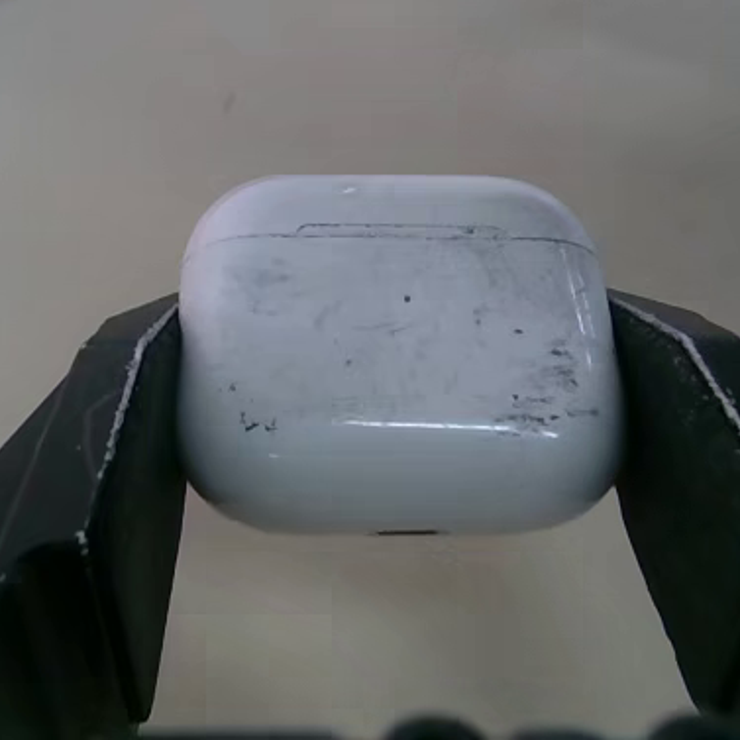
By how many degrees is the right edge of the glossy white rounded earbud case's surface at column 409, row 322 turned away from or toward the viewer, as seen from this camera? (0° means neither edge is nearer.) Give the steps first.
Normal (right, down, forward): x=0.05, y=-0.46, z=-0.89
Result: away by 6 degrees

